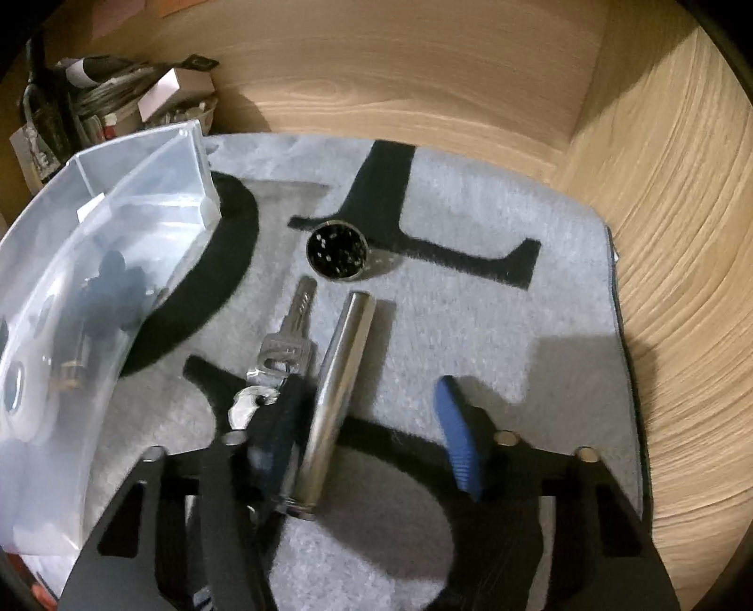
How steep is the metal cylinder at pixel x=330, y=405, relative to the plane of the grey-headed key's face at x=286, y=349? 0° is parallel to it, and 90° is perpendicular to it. 6 degrees
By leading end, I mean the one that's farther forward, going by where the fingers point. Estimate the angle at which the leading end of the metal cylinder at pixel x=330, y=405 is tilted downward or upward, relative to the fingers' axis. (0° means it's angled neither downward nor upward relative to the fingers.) 40 degrees up
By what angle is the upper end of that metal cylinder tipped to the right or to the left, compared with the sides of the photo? 15 degrees right
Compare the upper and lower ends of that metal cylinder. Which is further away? Upper
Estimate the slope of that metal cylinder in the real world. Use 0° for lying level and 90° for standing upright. 1 degree
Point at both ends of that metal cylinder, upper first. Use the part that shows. x=362, y=291 and x=301, y=518
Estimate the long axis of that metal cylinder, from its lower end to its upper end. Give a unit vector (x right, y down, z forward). (0.19, -0.79, 0.58)
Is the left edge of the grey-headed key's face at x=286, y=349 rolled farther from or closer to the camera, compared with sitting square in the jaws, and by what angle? 3 degrees closer
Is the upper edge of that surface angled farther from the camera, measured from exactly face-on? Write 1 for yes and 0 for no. 1
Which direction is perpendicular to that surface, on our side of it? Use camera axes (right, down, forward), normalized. (0.07, -0.66, -0.75)
